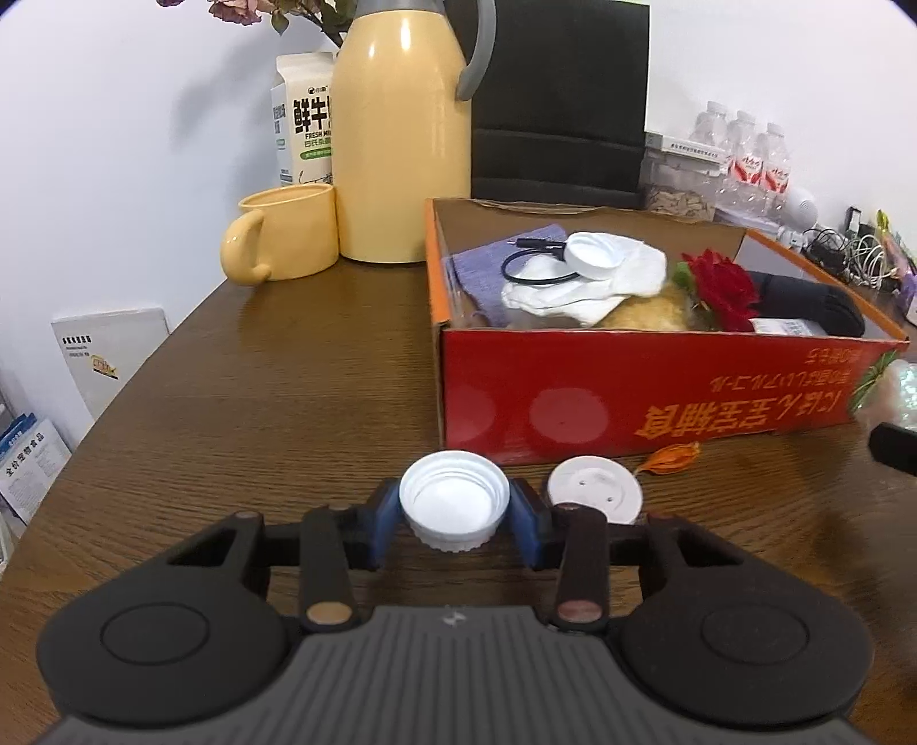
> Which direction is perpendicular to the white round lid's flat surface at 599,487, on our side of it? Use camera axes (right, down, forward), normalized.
x=0.02, y=-0.79, z=-0.61
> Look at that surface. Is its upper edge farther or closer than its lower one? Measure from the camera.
Farther
